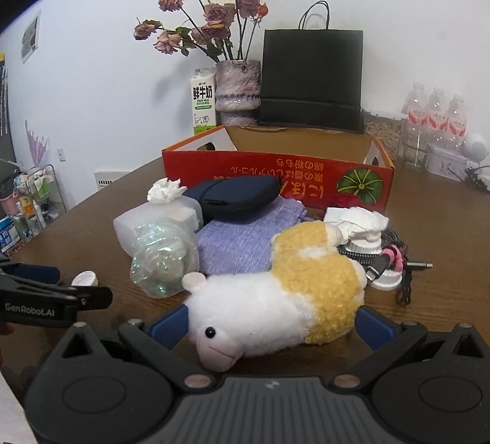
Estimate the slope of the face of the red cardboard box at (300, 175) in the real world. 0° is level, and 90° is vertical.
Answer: 87 degrees.
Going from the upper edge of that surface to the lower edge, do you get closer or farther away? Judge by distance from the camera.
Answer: Farther away.
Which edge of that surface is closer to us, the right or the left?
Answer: The right edge.
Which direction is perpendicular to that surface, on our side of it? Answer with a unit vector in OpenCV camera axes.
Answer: x=-0.33, y=0.53, z=-0.78
